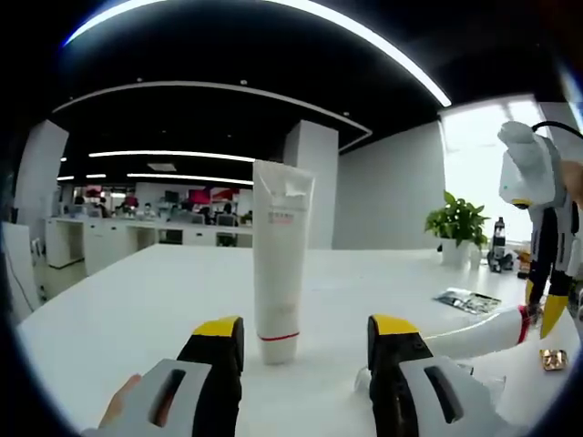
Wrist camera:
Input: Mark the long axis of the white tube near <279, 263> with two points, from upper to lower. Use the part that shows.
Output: <287, 162> and <276, 364>
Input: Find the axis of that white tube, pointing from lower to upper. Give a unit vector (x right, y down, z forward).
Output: x=0.07, y=-1.00, z=0.06
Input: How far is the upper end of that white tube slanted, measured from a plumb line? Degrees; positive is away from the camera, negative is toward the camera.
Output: 3
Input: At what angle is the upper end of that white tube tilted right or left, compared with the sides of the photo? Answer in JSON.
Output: {"direction": "right", "degrees": 3}
